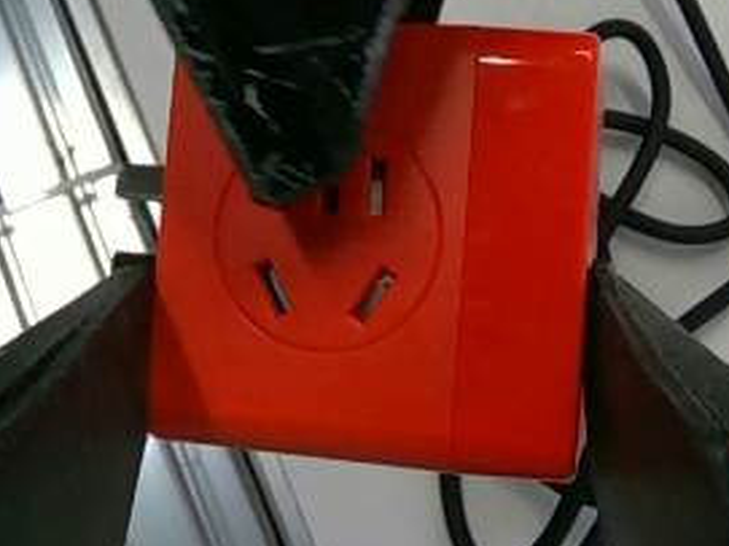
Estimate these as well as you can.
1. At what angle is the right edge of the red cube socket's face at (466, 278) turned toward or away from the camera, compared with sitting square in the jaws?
Toward by 5°
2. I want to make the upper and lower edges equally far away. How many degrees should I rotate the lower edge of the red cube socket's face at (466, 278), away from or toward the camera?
Turn it toward the camera by 3°
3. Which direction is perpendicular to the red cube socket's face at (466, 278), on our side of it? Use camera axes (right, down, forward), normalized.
[-0.14, 0.04, -0.99]
